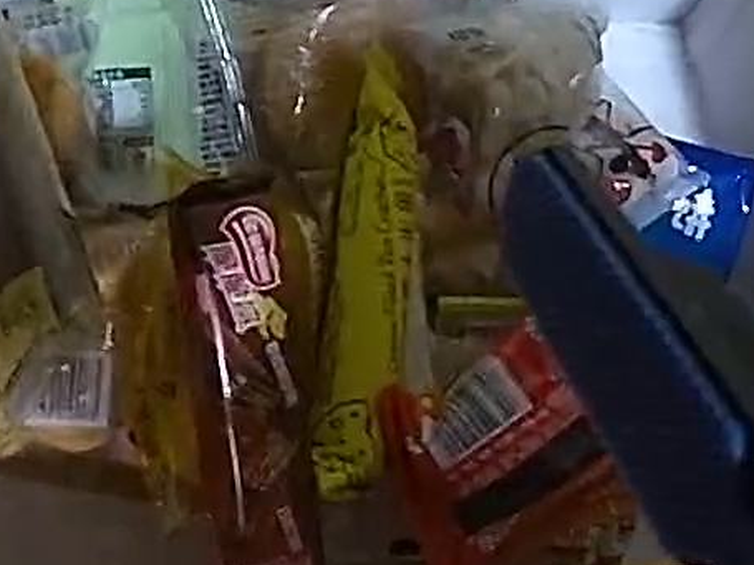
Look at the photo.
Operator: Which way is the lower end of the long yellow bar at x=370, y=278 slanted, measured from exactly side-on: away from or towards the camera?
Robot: towards
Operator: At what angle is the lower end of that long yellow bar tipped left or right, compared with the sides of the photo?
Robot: left by 6 degrees
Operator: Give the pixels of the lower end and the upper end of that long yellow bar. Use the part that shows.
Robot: x=339, y=500 and x=389, y=52
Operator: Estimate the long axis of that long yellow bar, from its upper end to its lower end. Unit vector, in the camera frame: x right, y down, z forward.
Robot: [-0.08, 0.94, -0.35]
